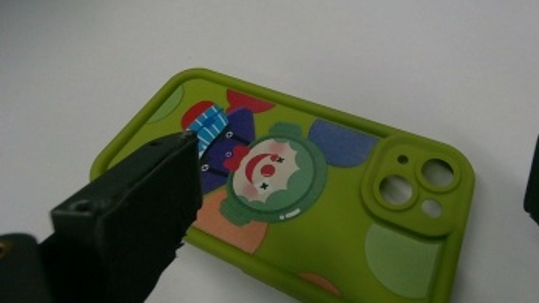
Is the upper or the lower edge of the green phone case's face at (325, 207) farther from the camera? Upper
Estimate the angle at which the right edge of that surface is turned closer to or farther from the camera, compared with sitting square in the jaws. 5° closer
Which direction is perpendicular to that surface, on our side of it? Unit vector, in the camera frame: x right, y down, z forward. (-0.22, -0.50, -0.84)
